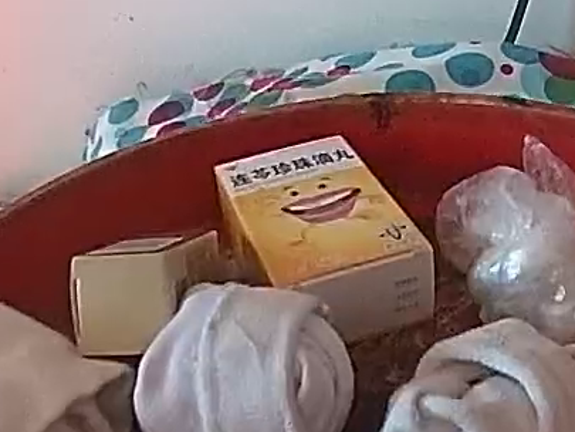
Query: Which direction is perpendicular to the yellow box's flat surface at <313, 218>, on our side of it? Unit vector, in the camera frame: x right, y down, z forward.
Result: (-0.12, -0.84, -0.53)
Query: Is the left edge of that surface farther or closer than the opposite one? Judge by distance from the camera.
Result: Farther.
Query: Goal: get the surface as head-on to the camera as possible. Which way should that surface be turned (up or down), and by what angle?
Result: Turn it 57° down.
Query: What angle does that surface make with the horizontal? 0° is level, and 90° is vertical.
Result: 2°.
